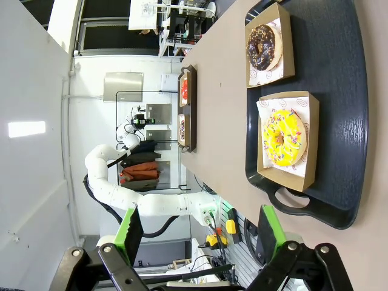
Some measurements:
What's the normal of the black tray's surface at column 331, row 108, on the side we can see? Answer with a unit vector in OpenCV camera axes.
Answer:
x=-0.96, y=0.02, z=-0.29
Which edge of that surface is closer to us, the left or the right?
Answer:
right
